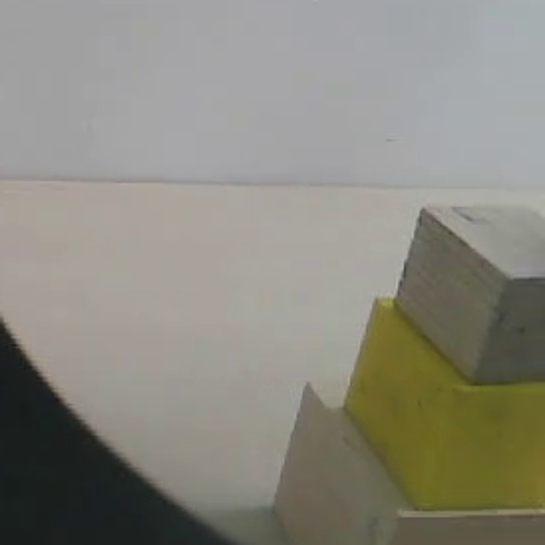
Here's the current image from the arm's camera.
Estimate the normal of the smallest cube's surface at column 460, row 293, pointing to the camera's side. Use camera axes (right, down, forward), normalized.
(-0.79, 0.14, -0.60)
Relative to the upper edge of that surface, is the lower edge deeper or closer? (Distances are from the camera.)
deeper
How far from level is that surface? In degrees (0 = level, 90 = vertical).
89°
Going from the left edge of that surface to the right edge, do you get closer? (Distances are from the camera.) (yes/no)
yes
